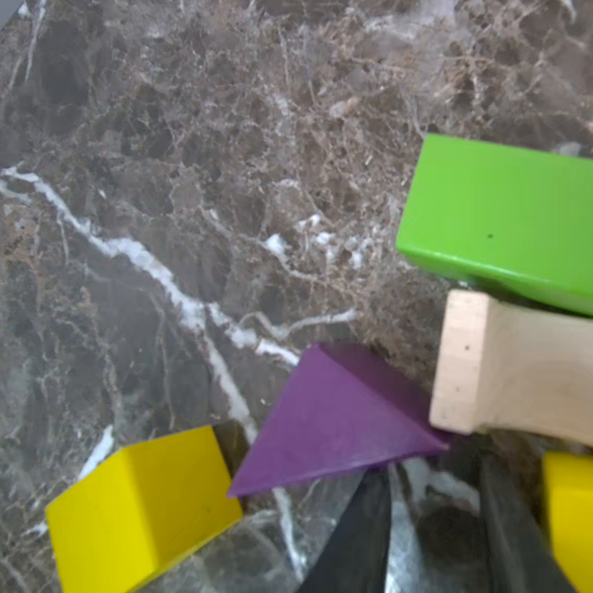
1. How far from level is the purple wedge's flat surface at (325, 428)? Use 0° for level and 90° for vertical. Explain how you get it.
Normal (right, down, forward): (-0.51, -0.23, -0.83)
Up: (-0.55, -0.15, -0.82)
Result: 6°.
